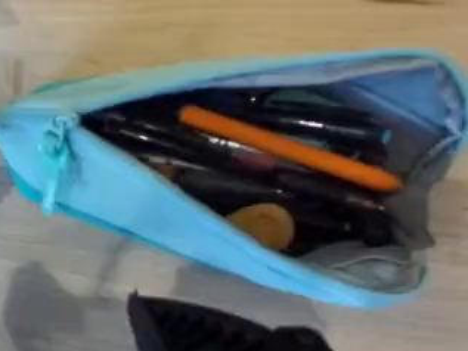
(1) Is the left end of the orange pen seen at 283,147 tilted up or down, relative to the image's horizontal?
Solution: Up
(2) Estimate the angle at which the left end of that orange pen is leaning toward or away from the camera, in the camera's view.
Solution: Toward by 9 degrees
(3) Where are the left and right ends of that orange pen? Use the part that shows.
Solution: 180,111 and 400,188
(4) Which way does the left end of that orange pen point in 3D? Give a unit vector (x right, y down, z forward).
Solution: [-0.92, -0.38, -0.11]
